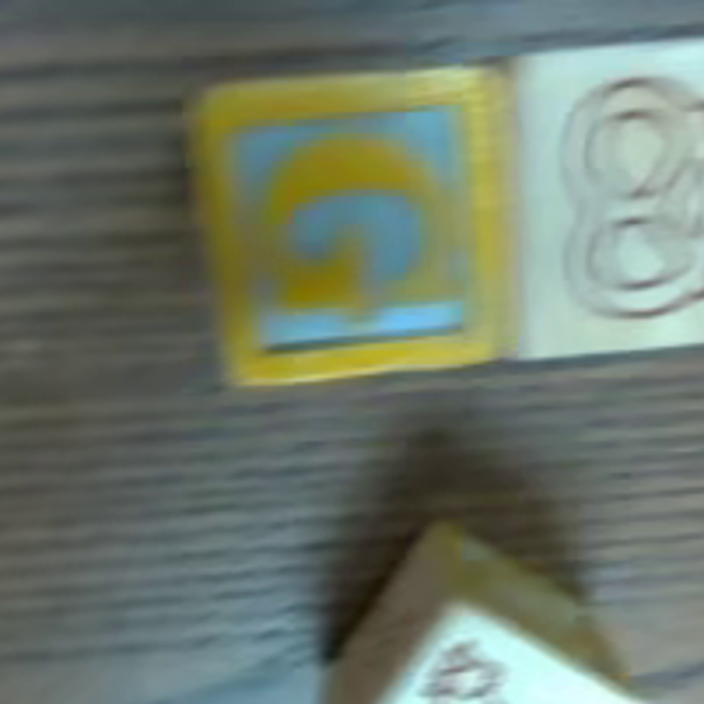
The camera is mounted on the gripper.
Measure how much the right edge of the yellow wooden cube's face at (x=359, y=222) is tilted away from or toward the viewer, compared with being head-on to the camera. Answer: Away by 2°.
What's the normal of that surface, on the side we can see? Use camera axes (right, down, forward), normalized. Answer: (0.03, 0.17, -0.99)
